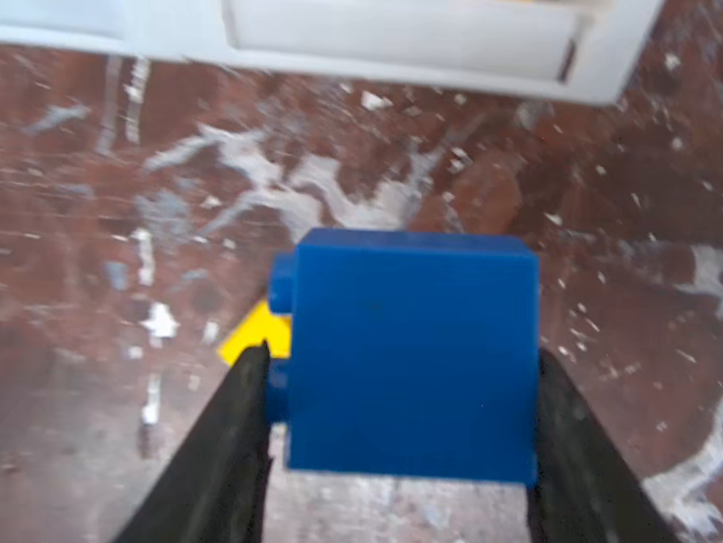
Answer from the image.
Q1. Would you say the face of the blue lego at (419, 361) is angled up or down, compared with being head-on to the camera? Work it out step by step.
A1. Normal (right, down, forward): (-0.13, 0.31, -0.94)
Result: down

